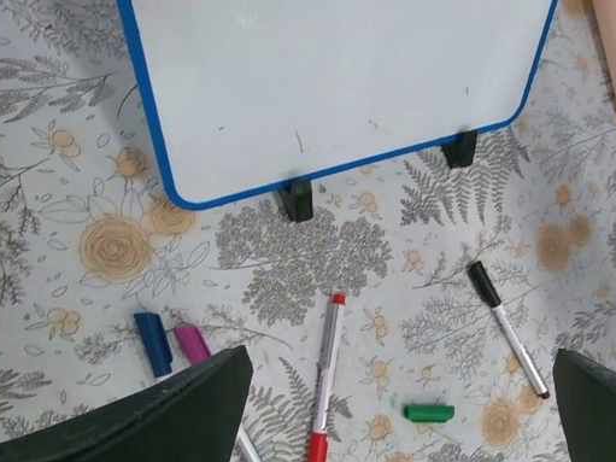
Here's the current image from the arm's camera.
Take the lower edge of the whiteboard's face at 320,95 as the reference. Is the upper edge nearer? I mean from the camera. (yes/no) yes
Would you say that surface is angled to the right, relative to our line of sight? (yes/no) yes
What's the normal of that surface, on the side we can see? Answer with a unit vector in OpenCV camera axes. [0.45, 0.59, -0.67]
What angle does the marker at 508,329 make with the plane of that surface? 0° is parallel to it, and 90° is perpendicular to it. 46 degrees
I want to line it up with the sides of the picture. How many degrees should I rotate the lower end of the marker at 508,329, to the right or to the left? turn it left by 29 degrees
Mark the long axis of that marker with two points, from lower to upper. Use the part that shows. 546,398 and 472,263
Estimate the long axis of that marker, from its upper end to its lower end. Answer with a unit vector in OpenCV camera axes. [0.52, 0.85, 0.02]
